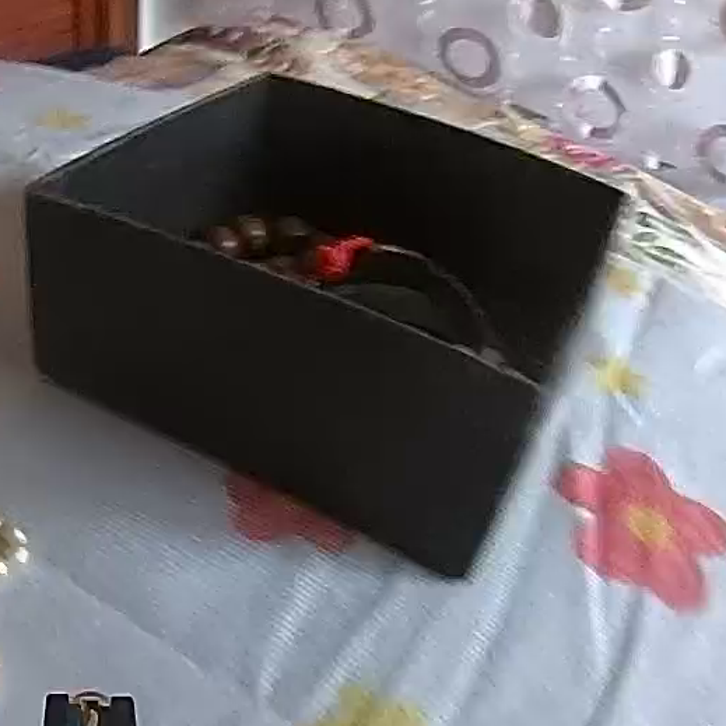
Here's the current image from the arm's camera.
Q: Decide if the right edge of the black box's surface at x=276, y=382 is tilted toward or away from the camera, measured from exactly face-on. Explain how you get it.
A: Normal (right, down, forward): (-0.40, 0.46, -0.79)
Result: toward the camera
